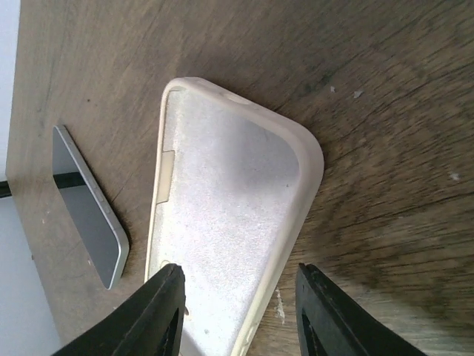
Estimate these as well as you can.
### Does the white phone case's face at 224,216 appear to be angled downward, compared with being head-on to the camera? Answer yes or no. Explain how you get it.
Normal (right, down, forward): [-0.68, 0.21, -0.70]
Result: Yes

